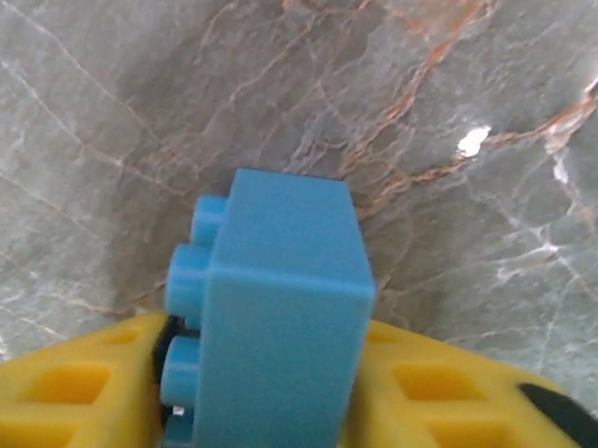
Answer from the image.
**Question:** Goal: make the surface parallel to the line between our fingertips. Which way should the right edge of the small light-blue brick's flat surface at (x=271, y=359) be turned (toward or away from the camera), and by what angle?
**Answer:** Turn it away from the camera by 4 degrees.

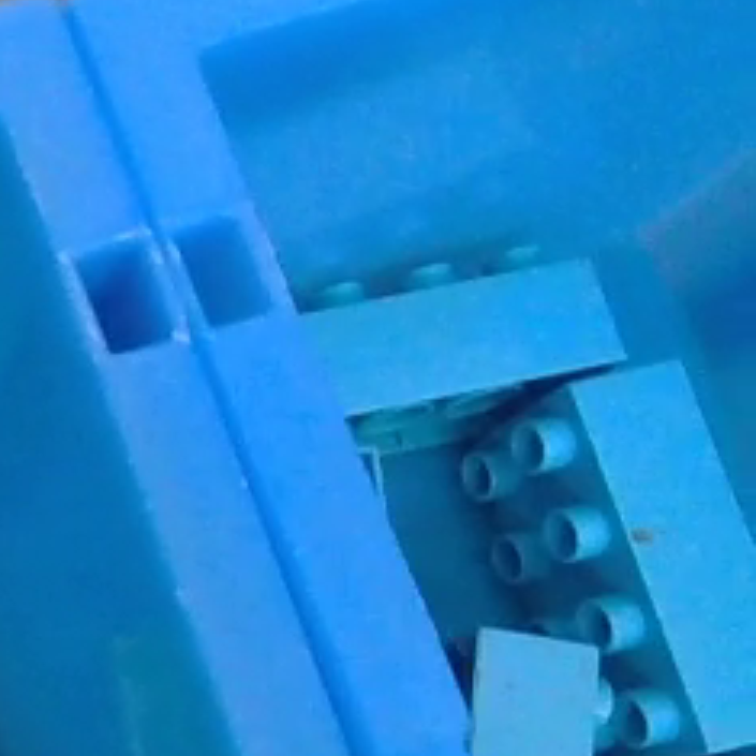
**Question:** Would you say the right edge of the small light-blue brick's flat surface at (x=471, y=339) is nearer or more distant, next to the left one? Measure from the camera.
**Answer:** More distant.

